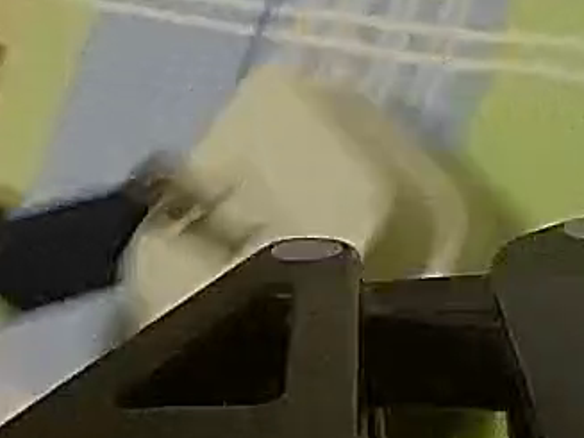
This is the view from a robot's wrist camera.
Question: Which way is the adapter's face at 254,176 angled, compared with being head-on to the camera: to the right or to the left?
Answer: Left

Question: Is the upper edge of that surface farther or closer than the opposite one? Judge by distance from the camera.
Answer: Farther

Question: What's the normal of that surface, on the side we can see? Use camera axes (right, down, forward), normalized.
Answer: [-0.67, -0.33, -0.67]

